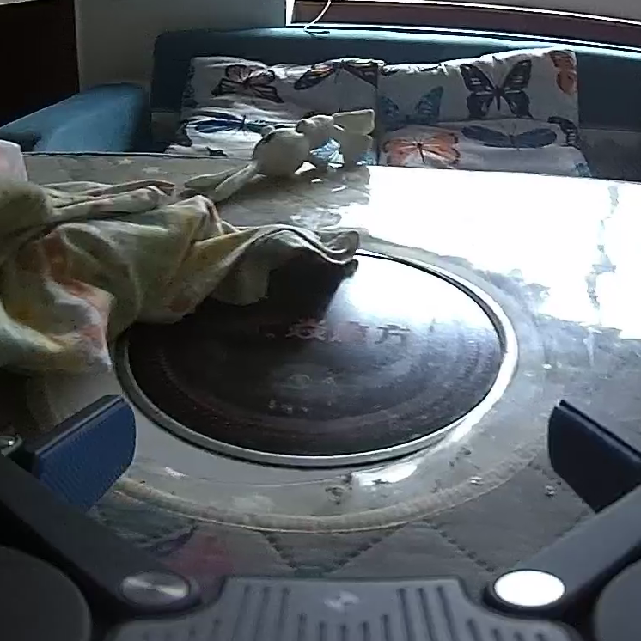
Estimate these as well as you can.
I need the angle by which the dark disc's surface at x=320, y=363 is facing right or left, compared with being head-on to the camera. Left by 1°
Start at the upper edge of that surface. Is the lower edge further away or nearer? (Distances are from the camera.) Nearer
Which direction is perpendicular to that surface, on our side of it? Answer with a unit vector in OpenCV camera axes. (-0.01, -0.86, -0.50)
